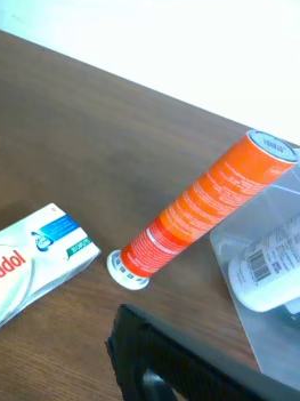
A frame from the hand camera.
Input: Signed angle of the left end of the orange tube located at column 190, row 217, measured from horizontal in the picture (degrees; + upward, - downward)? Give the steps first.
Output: Ends: left column 114, row 279; right column 282, row 141
Result: -39
